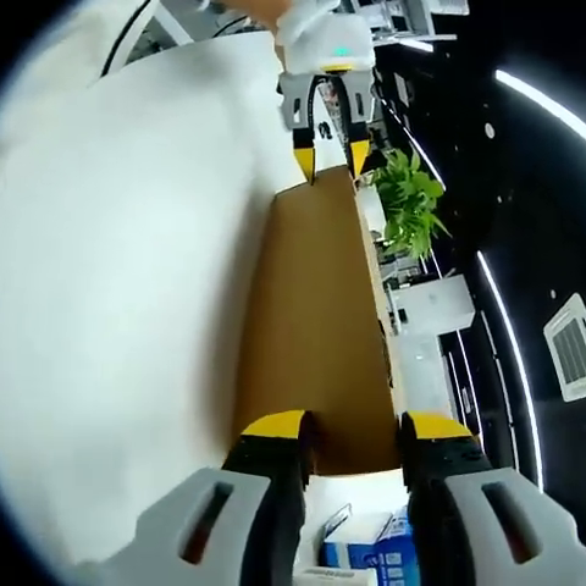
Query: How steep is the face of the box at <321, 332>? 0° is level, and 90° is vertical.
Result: 89°.
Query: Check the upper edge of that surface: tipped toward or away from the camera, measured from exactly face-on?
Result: Away.
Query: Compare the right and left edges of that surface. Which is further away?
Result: Left.
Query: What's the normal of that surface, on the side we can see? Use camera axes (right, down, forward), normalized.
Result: x=-0.49, y=-0.55, z=-0.67
